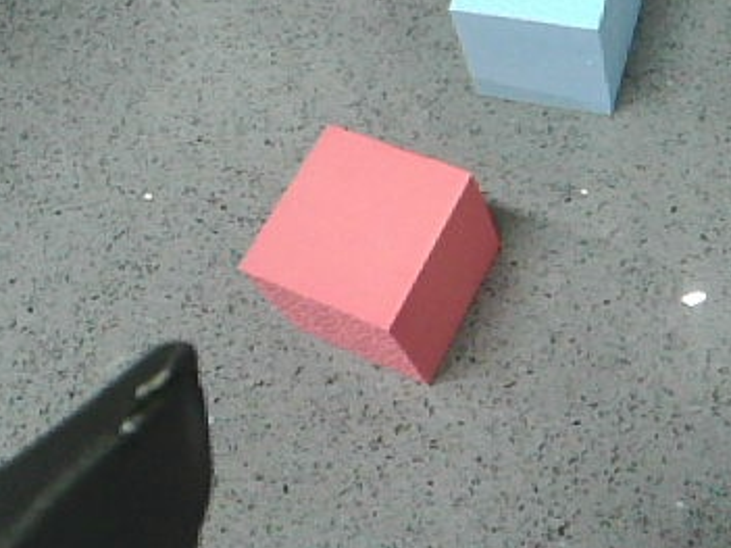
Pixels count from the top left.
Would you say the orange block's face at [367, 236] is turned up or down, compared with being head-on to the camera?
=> Up.
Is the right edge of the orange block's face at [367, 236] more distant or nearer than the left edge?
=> Nearer.
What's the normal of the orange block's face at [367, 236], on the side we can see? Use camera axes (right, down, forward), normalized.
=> [-0.27, -0.38, -0.88]
